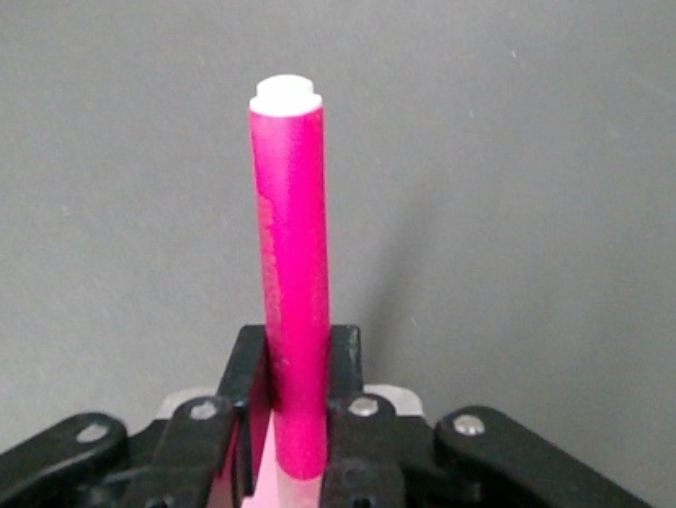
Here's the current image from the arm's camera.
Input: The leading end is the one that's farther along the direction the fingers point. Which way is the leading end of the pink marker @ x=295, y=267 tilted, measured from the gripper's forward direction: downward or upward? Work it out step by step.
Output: Ends: lower x=308, y=479; upper x=284, y=75
Axis, upper to lower (right, down, forward): [0.03, 0.86, 0.51]
Fingers: [0.01, -0.24, 0.97]
Result: down
